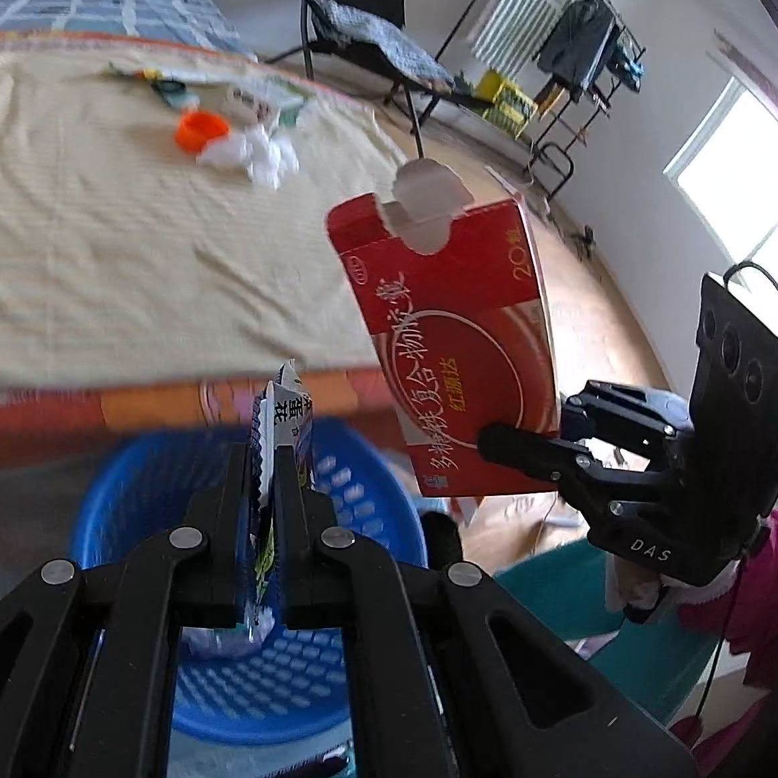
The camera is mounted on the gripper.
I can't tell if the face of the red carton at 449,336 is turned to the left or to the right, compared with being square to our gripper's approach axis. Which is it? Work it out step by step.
Normal (right, down, forward): x=-0.25, y=0.52, z=-0.82
Fingers: x=-0.31, y=-0.35, z=0.89
Result: Left
